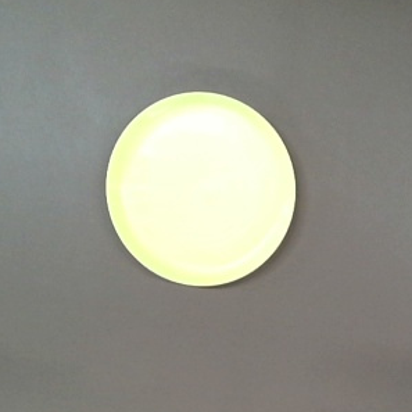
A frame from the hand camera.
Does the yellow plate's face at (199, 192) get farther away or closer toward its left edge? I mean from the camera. farther away
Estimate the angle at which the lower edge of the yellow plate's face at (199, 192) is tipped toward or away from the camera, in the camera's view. 2° toward the camera
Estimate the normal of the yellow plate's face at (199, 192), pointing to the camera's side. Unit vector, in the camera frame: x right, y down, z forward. (-0.14, -0.01, -0.99)
